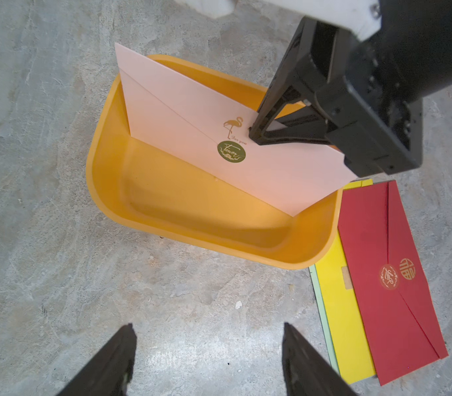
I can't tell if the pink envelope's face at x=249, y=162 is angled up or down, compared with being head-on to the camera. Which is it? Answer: Down
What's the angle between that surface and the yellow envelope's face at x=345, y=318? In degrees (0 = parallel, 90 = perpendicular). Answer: 78°
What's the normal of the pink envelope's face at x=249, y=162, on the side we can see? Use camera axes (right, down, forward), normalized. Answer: [-0.33, 0.83, -0.44]
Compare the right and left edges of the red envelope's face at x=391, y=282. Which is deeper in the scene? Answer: The right edge
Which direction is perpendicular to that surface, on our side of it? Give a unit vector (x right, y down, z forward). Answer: [0.22, -0.18, -0.96]
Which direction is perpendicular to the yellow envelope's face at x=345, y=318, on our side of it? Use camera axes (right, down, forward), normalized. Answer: [0.21, -0.17, -0.96]
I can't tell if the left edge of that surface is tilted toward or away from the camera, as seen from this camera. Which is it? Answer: Toward the camera
